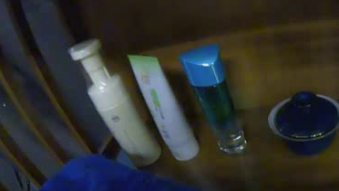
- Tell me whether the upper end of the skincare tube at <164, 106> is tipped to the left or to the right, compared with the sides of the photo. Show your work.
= Ends: upper <140, 52>; lower <191, 159>
Result: Left
